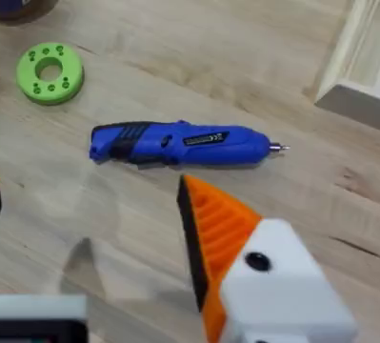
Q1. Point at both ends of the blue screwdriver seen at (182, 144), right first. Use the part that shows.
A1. (288, 148) and (90, 141)

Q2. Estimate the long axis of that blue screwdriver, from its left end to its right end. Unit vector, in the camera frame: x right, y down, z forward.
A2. [0.99, 0.05, 0.13]

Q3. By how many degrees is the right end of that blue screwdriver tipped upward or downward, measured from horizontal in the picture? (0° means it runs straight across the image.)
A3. downward by 2 degrees

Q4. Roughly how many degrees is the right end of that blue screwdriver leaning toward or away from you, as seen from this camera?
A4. away from me by 6 degrees

